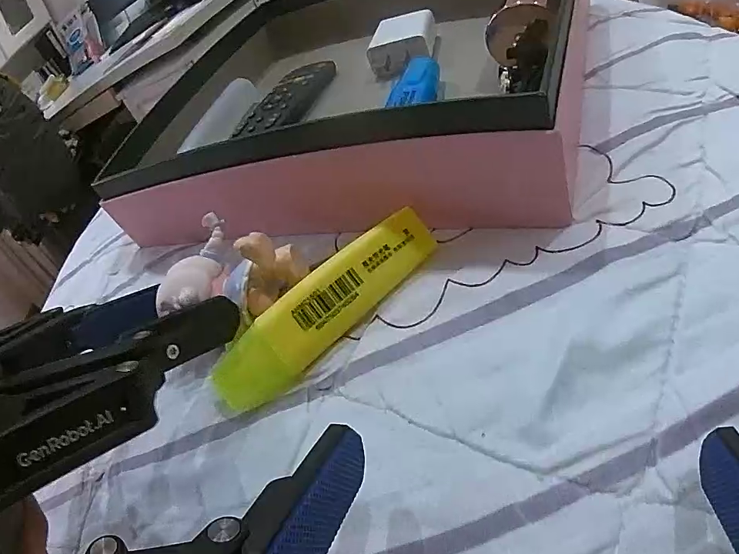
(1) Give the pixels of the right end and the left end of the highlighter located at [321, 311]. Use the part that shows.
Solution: [426, 225] and [221, 402]
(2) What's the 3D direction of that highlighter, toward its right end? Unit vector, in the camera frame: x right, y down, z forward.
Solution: [0.78, -0.62, 0.08]
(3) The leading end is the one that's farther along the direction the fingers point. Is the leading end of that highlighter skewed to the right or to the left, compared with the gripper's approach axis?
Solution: to the right
